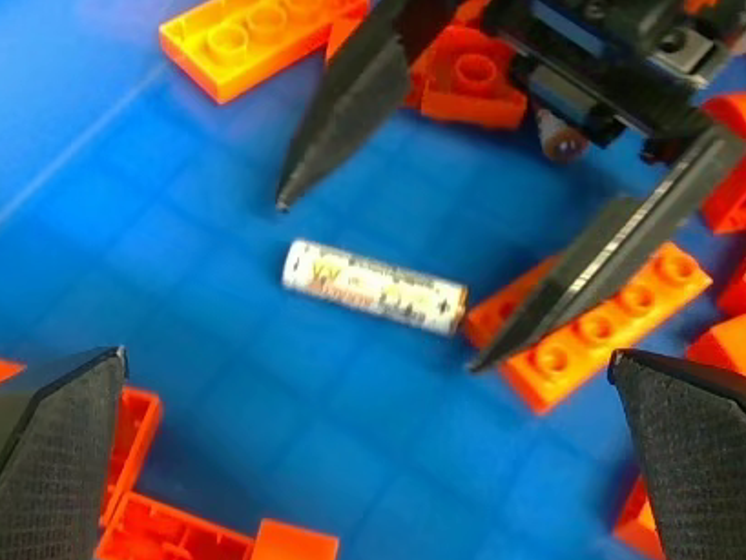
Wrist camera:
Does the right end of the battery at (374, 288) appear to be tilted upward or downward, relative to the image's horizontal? down
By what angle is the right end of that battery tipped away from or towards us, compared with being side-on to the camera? 7° towards
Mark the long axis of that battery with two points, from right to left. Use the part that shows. (464, 315) and (285, 261)
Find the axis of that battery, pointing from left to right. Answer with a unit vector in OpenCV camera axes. [0.95, 0.29, -0.12]
